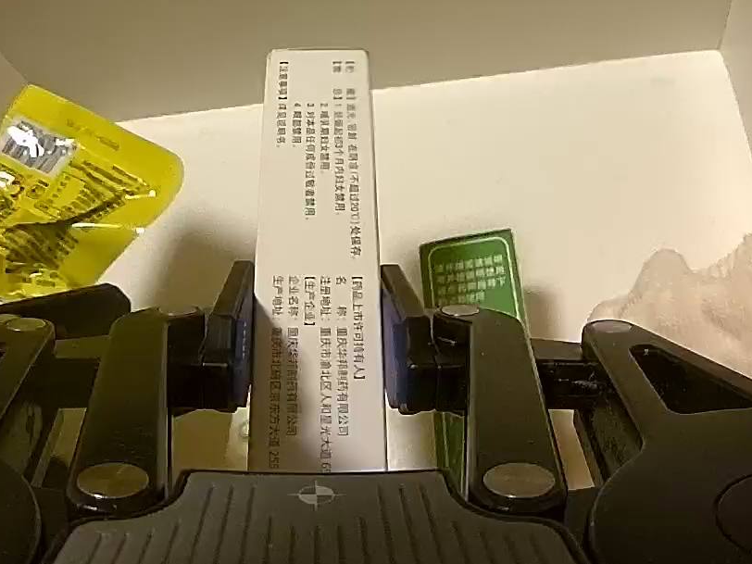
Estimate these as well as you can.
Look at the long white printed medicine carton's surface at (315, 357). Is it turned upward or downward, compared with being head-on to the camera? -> upward
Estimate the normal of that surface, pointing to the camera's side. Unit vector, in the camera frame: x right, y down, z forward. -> x=0.05, y=-0.30, z=-0.95
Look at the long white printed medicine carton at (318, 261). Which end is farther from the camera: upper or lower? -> the upper end
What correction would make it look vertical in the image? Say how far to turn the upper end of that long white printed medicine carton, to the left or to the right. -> turn it to the left by 2°
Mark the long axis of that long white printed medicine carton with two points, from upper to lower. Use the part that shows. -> (325, 49) and (311, 472)
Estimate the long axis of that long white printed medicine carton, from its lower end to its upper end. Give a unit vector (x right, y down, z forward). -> x=-0.01, y=-0.94, z=0.33
